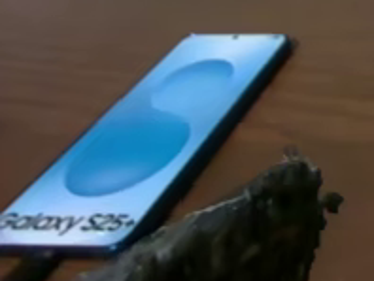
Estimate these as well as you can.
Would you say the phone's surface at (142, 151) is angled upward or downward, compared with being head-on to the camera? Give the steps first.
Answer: Normal (right, down, forward): [-0.39, -0.72, -0.58]
Result: Up.
